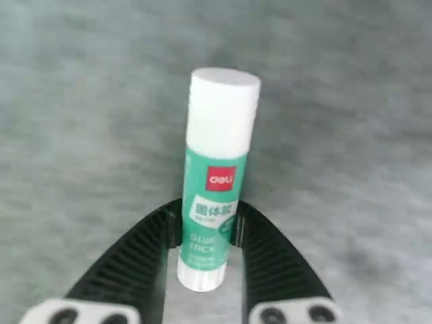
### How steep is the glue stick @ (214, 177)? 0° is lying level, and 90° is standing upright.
1°.

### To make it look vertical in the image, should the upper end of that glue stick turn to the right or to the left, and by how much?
Turn it to the left by 7°.

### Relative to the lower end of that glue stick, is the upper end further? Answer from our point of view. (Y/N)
N

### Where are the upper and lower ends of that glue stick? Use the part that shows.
(227, 68) and (199, 291)

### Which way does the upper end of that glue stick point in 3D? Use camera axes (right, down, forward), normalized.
x=0.11, y=-0.85, z=-0.51

